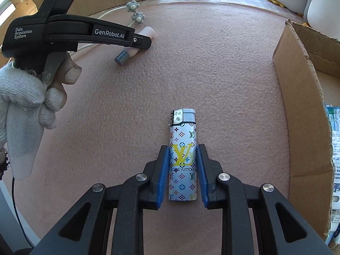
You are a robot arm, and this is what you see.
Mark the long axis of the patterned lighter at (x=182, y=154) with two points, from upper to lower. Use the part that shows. (x=183, y=108) and (x=182, y=200)
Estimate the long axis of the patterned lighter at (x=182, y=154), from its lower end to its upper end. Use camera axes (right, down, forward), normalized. x=0.04, y=-0.94, z=0.33
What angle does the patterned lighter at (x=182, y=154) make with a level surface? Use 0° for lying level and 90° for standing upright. 1 degree
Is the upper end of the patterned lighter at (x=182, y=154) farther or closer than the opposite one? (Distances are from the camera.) farther
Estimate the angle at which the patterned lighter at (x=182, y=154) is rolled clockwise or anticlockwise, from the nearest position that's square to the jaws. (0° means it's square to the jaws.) 0 degrees
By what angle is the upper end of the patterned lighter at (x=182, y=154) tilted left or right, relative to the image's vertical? 0 degrees
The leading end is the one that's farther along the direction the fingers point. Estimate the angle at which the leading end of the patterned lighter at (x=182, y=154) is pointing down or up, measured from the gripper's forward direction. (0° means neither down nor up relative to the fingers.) up by 50 degrees
